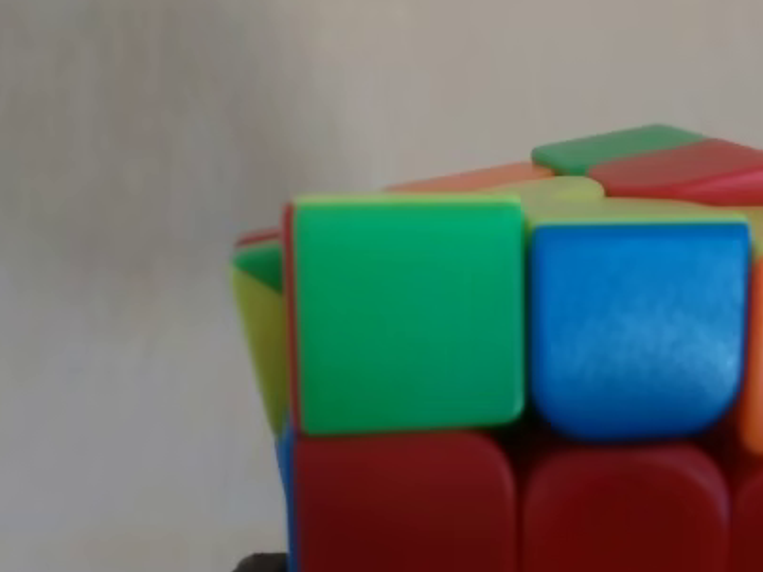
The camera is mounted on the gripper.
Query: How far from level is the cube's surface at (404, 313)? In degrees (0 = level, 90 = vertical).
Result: 10 deg.
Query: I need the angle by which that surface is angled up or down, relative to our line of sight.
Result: 12 deg down.
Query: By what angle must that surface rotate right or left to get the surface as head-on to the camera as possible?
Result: Turn it 2 deg left.
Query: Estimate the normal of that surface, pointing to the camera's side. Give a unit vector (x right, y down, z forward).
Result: (0.02, 0.19, -0.98)
